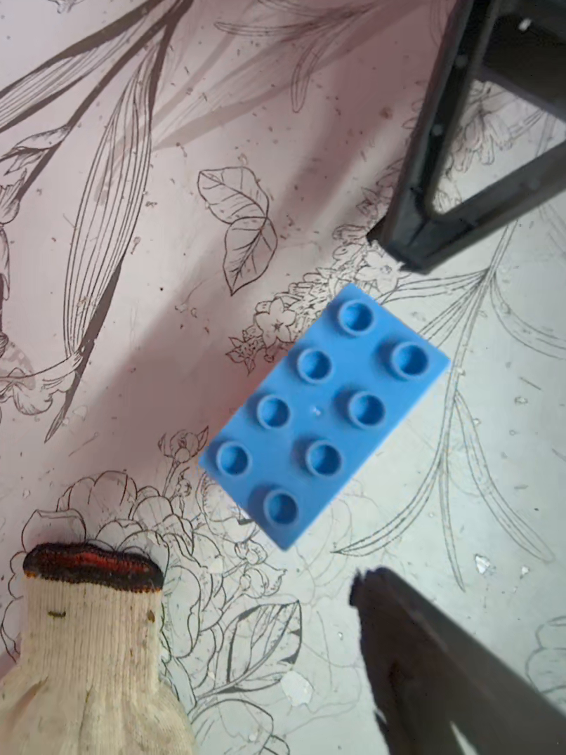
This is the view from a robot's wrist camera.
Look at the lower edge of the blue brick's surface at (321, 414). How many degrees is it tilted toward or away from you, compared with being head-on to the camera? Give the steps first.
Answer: Normal (right, down, forward): (0.04, -0.12, -0.99)
Result: 3° toward
